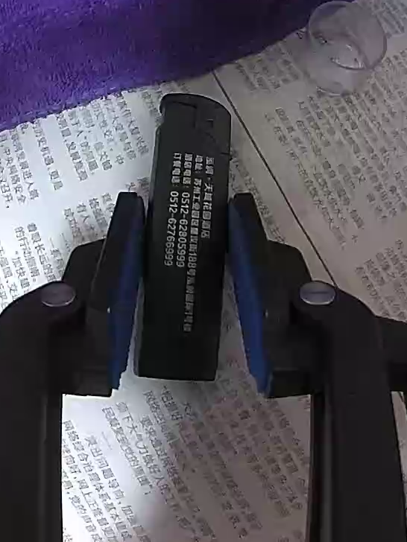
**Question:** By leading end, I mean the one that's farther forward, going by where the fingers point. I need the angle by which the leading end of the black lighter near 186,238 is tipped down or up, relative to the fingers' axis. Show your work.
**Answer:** Ends: upper 199,94; lower 172,380
Axis, lower to upper (right, down, forward): [0.08, -0.99, 0.06]
Fingers: [-0.05, -0.61, 0.79]
Result: Up by 49°.

